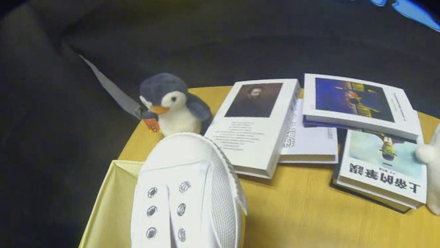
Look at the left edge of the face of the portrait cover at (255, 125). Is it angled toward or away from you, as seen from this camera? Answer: away
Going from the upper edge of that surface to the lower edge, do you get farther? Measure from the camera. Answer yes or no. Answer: no
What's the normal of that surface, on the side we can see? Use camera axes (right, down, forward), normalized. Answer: [-0.46, -0.66, -0.60]
